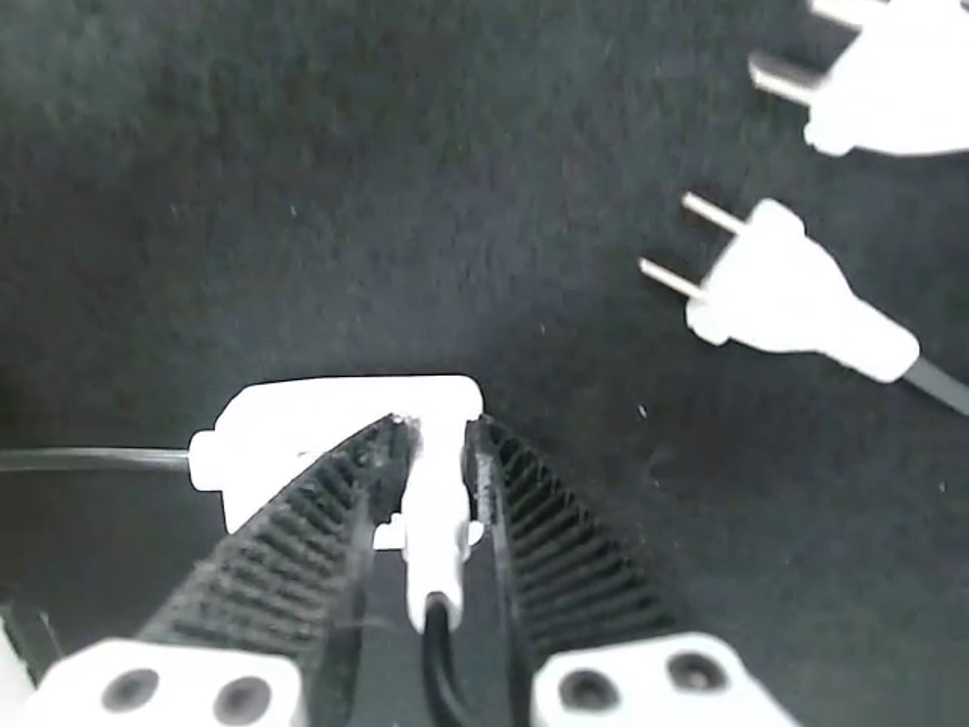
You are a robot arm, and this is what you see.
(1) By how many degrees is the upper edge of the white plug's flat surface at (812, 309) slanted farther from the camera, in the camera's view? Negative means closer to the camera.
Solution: -28
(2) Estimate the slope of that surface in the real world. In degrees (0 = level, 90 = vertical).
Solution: 3°
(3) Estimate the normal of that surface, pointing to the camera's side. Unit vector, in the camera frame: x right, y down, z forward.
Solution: x=0.05, y=0.49, z=-0.87
